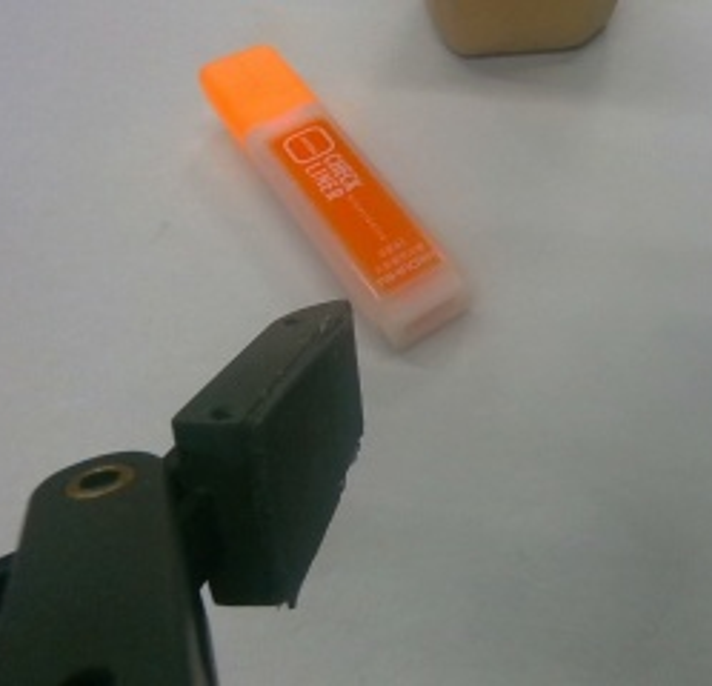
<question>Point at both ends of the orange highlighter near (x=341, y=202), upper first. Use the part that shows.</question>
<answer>(x=221, y=55) and (x=443, y=326)</answer>
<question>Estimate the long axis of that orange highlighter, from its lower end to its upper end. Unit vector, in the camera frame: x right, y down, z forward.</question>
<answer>x=-0.49, y=-0.70, z=0.52</answer>
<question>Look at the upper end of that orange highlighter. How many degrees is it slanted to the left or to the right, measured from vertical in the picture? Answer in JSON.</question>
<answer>{"direction": "left", "degrees": 39}</answer>
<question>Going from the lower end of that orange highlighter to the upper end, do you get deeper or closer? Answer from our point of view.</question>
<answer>Deeper.</answer>
